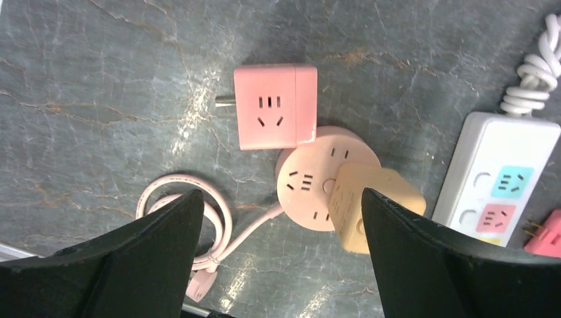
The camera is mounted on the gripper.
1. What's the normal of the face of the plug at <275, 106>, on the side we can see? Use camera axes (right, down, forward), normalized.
[0.06, 0.37, -0.93]
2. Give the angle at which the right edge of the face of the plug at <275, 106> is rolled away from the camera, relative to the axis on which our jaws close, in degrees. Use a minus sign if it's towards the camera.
4
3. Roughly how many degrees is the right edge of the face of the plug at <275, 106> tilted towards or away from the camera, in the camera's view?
away by 2 deg
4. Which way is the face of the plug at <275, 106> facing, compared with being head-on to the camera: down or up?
down
